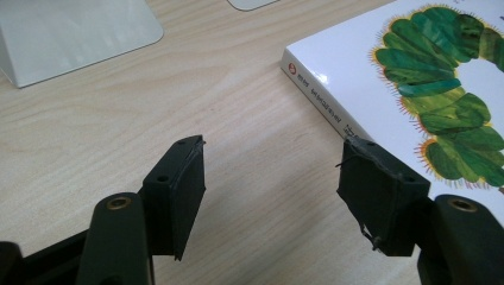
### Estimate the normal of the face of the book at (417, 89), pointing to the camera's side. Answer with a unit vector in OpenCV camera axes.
[0.07, -0.46, -0.88]

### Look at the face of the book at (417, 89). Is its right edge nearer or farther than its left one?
farther

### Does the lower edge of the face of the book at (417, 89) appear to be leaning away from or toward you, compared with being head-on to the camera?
toward me

